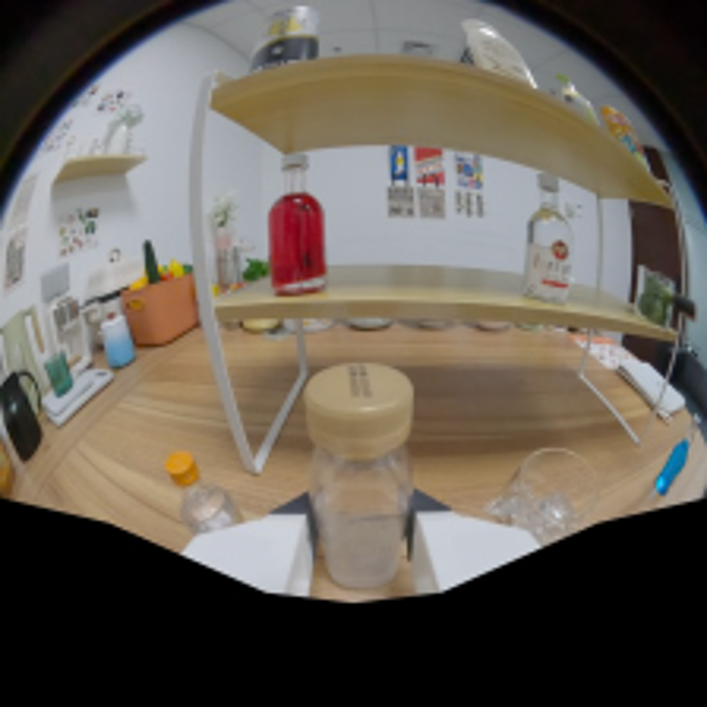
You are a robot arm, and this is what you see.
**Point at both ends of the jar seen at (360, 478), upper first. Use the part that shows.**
(357, 364) and (363, 588)

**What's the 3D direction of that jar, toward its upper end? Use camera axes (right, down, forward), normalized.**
[-0.03, -0.97, -0.23]

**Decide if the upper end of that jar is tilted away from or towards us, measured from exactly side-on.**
towards

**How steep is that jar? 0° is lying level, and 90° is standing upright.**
79 deg

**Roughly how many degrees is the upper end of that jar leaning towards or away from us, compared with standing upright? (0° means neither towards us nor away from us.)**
11 deg away

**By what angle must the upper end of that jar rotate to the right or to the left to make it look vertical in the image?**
turn it 1 deg right

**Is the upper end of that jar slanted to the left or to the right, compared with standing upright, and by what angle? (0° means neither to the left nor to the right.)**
0 deg

